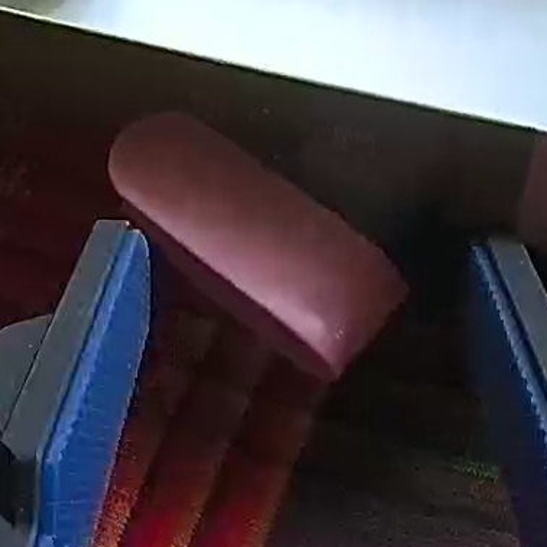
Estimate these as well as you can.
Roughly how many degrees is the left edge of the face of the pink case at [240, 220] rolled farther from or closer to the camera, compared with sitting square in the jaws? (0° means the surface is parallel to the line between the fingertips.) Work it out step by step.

Normal (right, down, forward): x=-0.01, y=-0.41, z=-0.91
Line between the fingertips: x=1.00, y=0.01, z=-0.02
Result: 0°

